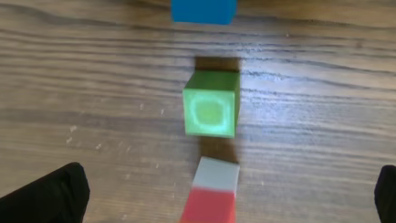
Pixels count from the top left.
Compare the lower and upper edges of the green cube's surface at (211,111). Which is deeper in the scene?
Lower
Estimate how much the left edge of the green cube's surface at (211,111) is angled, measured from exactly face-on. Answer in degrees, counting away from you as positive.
13
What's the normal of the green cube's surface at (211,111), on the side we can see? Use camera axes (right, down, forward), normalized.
[-0.25, 0.41, -0.88]
